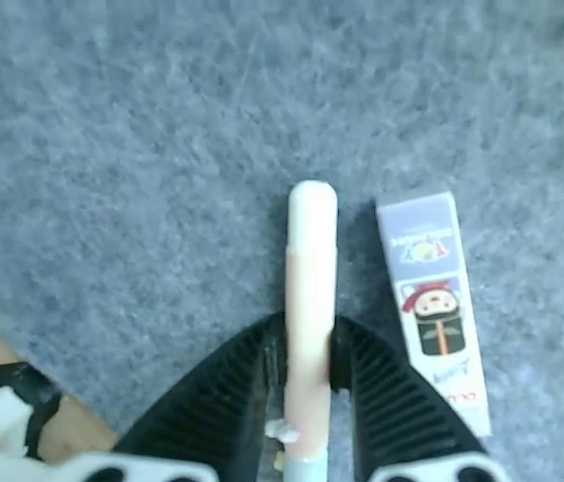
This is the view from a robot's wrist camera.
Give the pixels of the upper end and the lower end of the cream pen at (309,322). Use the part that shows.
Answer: (310,181) and (308,481)
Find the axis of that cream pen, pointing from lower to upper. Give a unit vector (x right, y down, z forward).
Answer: (0.00, -0.98, -0.18)
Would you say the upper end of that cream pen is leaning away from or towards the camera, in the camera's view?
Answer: towards
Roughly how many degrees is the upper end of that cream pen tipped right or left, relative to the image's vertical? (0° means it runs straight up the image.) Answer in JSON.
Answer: {"direction": "none", "degrees": 0}
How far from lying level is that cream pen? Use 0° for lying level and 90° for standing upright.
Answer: 6 degrees
